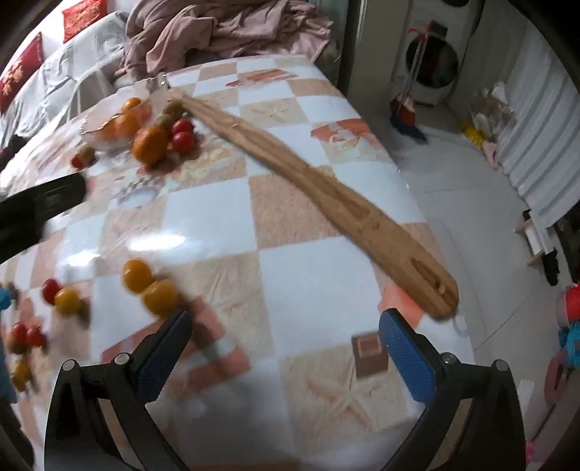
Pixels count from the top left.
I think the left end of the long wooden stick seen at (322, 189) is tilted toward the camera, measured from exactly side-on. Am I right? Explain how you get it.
Ends: left (169, 92); right (455, 312)
Axis, right to left (right, down, forward): (-0.68, -0.64, 0.35)
Result: No

